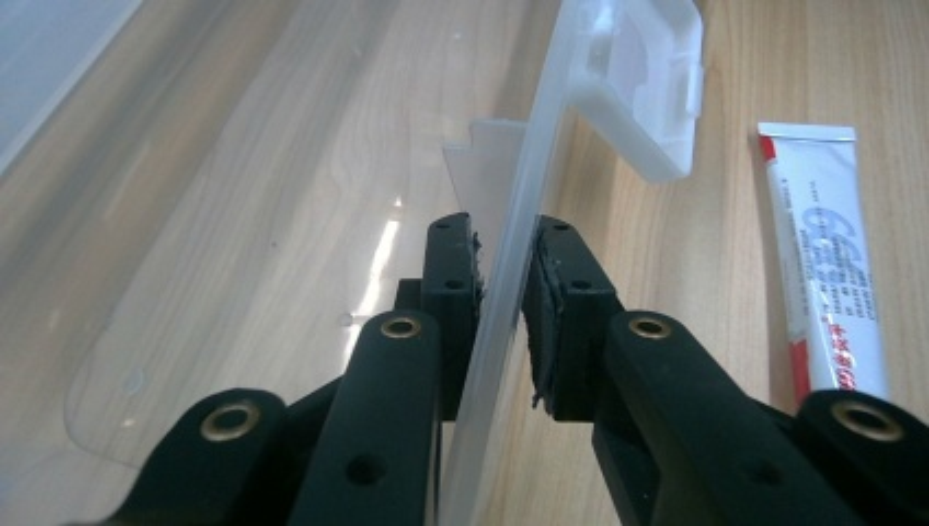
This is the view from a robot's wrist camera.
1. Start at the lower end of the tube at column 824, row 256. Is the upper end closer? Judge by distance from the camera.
No.
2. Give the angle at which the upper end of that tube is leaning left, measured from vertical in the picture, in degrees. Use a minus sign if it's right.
6
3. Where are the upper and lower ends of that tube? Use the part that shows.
column 808, row 111 and column 840, row 404
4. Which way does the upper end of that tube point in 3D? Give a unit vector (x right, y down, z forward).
(0.27, -0.84, 0.48)
